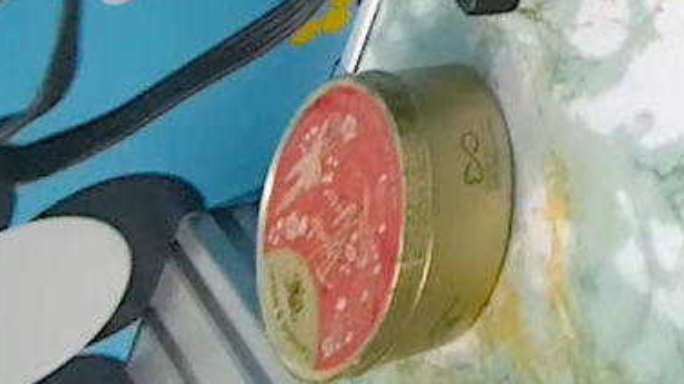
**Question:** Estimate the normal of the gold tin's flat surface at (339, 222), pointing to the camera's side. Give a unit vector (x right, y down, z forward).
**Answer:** [-0.88, 0.06, -0.48]

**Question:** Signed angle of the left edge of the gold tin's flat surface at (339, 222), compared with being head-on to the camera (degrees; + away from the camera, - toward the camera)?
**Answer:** 62

